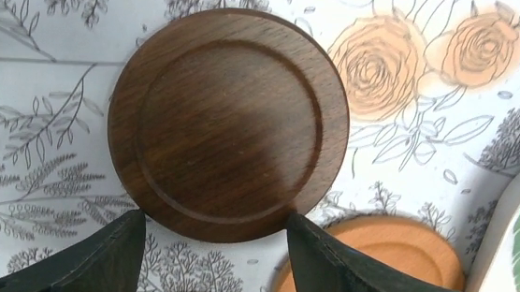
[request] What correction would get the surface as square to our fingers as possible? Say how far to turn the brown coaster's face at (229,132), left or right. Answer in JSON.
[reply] {"turn": "left", "degrees": 5}
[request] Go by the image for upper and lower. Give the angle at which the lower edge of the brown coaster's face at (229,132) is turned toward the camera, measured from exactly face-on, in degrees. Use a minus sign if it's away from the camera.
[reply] -14
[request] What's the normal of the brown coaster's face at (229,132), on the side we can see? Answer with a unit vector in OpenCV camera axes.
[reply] (0.17, 0.27, -0.95)
